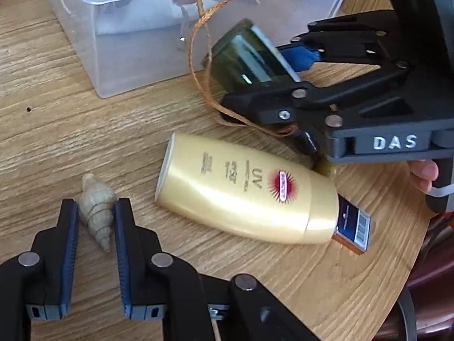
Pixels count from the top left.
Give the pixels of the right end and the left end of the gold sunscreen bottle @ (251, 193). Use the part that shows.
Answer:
(339, 217) and (161, 167)
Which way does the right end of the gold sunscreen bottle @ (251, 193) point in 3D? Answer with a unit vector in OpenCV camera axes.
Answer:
x=0.92, y=0.27, z=0.29
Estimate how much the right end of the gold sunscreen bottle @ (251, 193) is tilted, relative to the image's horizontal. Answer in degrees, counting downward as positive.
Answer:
16
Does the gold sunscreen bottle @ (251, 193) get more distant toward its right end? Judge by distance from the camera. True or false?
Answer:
True.
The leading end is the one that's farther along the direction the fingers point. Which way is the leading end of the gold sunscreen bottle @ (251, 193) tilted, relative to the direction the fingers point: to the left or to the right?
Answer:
Left.
